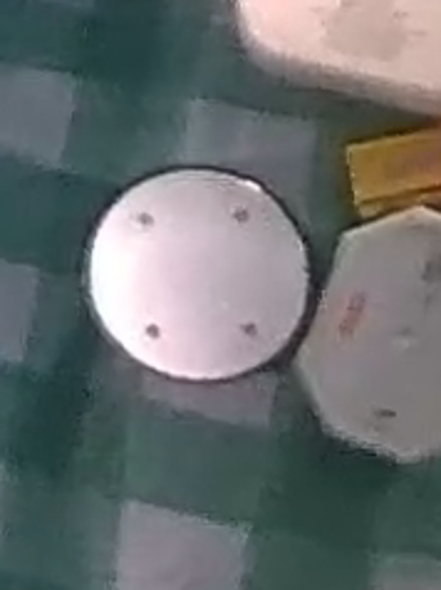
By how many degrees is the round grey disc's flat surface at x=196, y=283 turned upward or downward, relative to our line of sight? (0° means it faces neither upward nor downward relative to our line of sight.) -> 0°
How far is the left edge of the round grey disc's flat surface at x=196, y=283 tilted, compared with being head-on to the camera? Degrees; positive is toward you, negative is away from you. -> -11
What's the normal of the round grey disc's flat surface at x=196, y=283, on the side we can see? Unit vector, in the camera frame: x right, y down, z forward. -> [-0.17, 0.00, -0.99]
